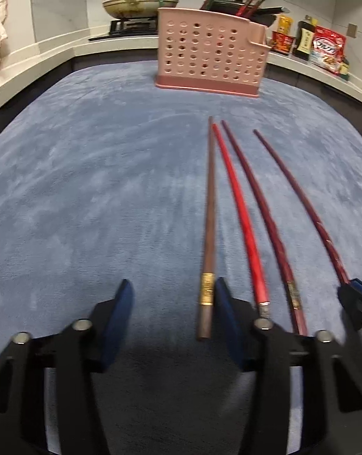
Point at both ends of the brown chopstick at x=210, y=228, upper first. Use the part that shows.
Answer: x=210, y=117 and x=202, y=339
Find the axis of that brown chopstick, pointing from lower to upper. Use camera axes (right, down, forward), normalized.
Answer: (0.11, -0.82, 0.56)
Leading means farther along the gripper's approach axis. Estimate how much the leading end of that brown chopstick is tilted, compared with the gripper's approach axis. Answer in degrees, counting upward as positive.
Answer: 41
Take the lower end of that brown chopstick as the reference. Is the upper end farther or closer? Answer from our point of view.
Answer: farther
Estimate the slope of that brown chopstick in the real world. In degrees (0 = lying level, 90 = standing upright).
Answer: 0 degrees
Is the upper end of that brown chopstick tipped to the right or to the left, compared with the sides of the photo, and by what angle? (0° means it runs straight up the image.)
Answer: 2 degrees to the right
